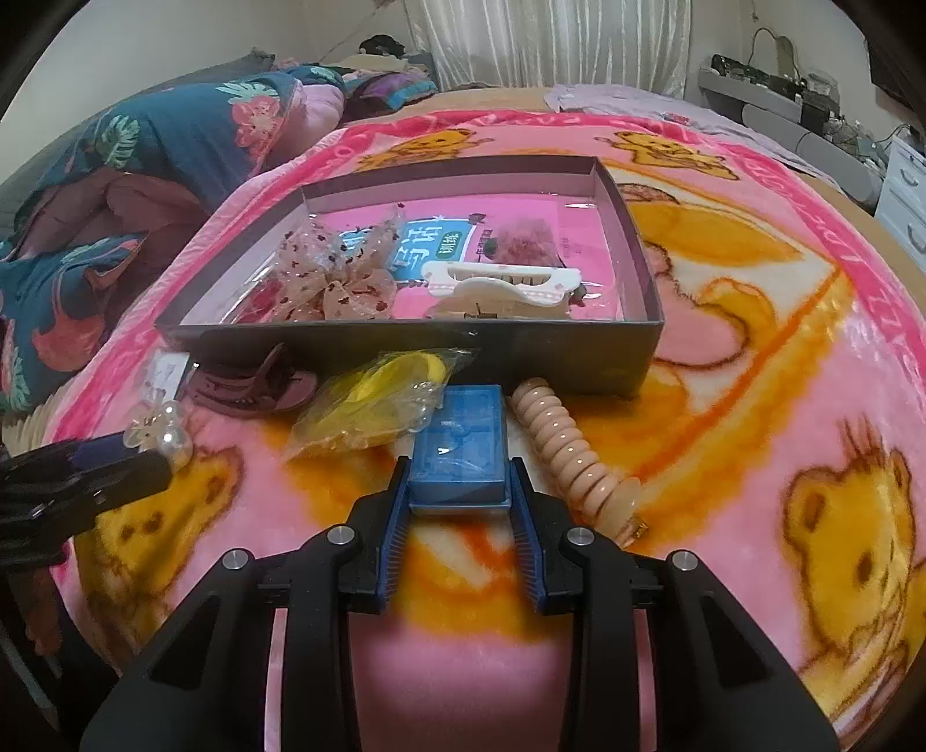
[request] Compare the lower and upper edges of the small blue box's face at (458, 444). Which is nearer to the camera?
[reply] The lower edge.
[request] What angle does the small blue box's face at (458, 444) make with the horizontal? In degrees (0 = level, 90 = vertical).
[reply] 8°.
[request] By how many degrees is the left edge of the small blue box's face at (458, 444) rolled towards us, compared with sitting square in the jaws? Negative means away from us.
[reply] -7
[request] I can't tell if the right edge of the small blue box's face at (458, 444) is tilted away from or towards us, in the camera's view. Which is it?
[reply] Towards us.
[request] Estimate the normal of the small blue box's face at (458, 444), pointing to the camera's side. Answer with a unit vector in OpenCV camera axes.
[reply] [-0.11, -0.74, -0.66]
